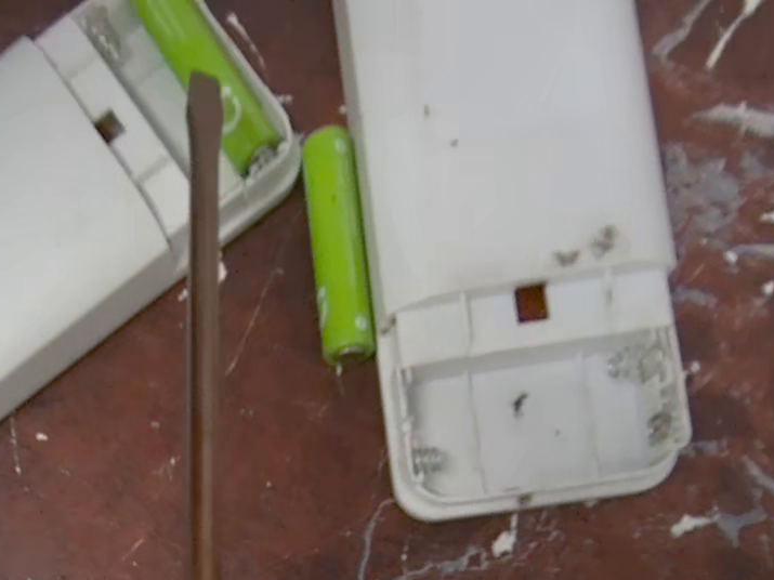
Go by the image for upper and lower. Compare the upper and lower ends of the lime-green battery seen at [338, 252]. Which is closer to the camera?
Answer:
The lower end.
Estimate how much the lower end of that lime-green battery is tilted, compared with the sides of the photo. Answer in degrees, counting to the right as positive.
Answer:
6
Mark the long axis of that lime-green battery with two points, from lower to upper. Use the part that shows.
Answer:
[350, 363] and [324, 128]
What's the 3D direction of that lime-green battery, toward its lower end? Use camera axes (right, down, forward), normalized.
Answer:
[0.16, 0.89, -0.43]
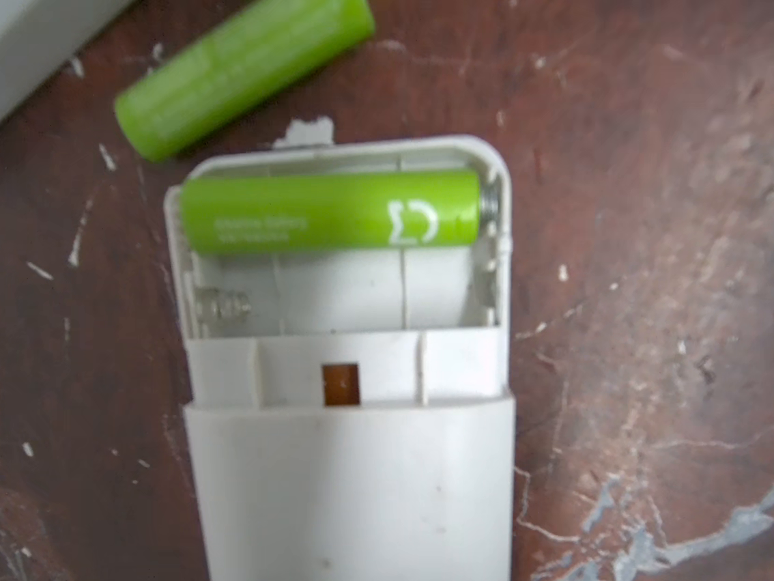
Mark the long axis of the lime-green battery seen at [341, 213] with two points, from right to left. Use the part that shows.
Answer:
[496, 208] and [181, 218]
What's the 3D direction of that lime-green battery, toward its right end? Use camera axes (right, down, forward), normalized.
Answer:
[1.00, -0.02, -0.03]
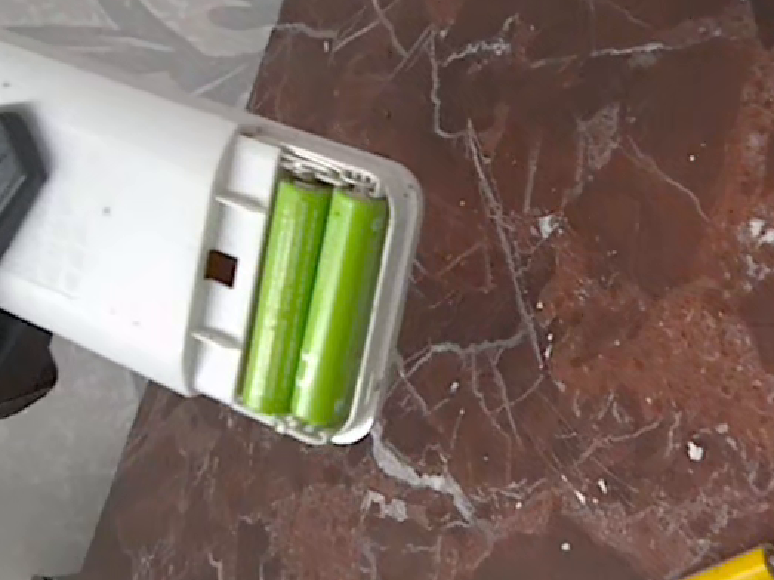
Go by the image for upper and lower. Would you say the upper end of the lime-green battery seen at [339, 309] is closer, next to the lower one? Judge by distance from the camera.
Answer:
Yep.
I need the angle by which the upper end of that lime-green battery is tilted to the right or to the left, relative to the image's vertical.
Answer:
To the right by 12°.
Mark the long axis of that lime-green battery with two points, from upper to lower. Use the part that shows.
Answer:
[362, 195] and [314, 427]
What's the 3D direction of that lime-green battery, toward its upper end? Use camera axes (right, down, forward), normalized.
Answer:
[0.21, -0.95, -0.25]
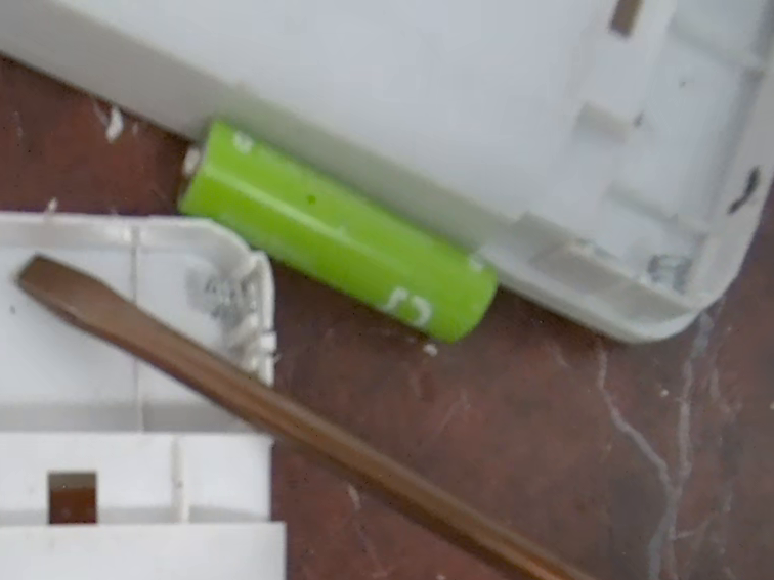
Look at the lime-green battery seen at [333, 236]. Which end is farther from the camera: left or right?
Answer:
The right end.
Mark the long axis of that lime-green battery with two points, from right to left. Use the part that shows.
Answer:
[481, 318] and [189, 157]
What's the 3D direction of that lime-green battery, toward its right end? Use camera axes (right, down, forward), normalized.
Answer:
[0.80, 0.45, 0.40]
